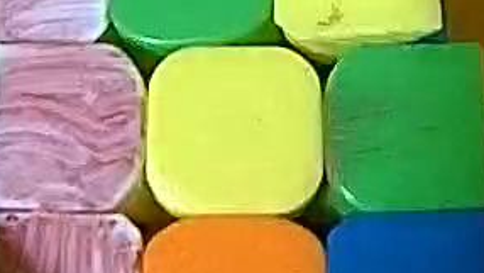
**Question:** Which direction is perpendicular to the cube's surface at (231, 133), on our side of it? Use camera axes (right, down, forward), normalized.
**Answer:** x=-0.05, y=-0.25, z=-0.97

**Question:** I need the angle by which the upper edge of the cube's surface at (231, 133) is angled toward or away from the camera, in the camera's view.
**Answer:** Away by 15°.

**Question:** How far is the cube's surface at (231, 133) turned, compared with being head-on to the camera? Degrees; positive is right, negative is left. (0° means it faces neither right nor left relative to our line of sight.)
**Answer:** -3

